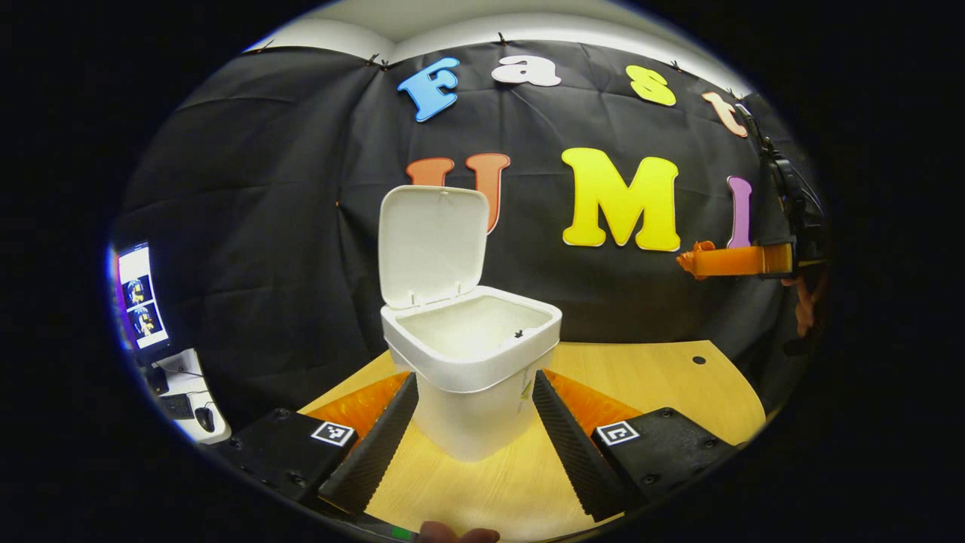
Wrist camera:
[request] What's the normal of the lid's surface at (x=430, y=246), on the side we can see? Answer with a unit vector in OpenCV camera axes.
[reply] x=0.70, y=0.28, z=-0.66
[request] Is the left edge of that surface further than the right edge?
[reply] No.
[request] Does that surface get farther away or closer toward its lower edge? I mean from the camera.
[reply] Farther away.
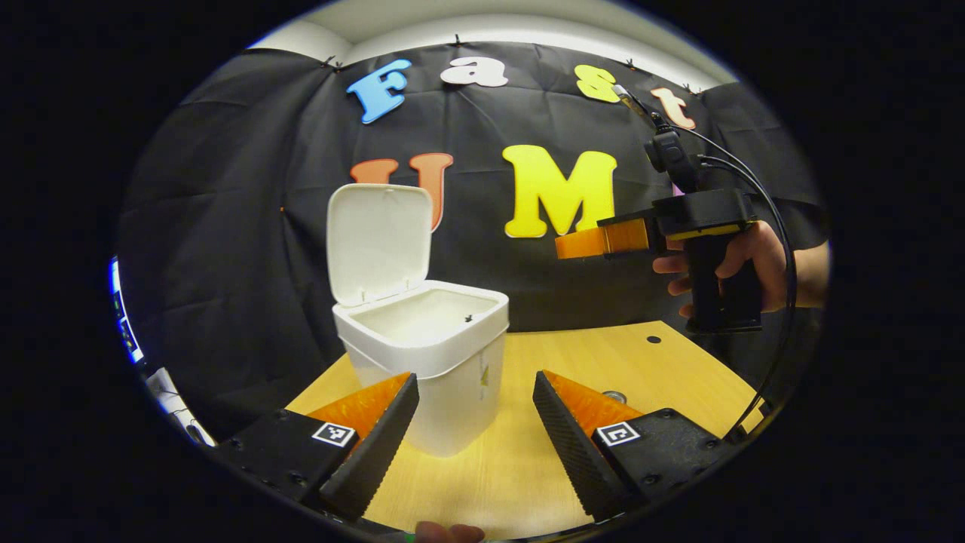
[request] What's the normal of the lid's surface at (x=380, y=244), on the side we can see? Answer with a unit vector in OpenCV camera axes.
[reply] x=0.84, y=0.22, z=-0.49
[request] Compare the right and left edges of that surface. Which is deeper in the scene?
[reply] The right edge.
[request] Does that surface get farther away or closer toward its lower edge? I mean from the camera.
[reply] Farther away.
